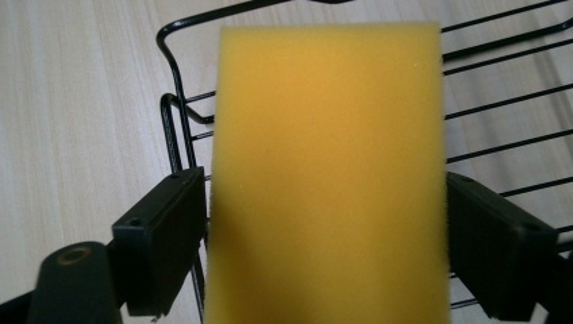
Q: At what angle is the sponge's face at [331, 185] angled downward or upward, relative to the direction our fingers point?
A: upward by 26 degrees
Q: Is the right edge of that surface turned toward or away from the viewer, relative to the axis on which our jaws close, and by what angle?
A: toward the viewer by 3 degrees
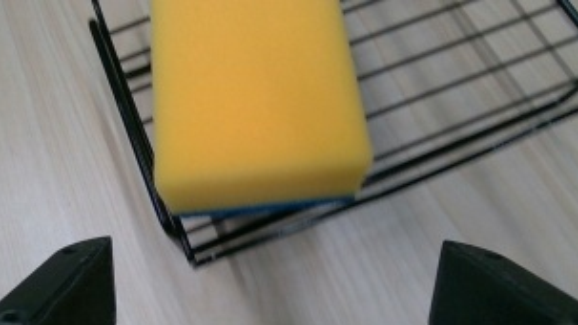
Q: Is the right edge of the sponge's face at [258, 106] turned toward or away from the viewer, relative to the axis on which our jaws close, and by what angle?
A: toward the viewer by 3 degrees
